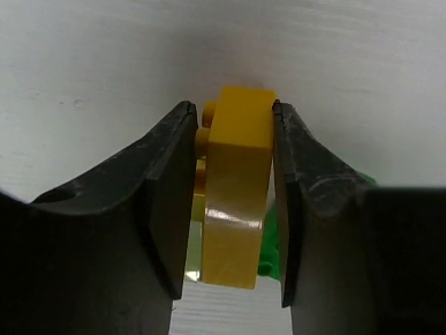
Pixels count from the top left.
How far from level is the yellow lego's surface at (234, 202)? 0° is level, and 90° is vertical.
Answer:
2°.
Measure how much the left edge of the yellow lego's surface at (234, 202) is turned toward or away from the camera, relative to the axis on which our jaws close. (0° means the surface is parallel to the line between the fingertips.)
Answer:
Away by 1°.
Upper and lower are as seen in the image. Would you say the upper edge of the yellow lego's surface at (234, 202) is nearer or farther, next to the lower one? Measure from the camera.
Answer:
Nearer.
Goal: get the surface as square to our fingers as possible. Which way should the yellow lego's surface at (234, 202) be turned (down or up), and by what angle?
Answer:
Turn it down by 25°.
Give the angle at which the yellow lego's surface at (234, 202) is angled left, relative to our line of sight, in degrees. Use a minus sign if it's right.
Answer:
4
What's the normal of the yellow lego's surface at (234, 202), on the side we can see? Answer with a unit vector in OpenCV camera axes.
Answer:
x=-0.08, y=0.63, z=-0.77
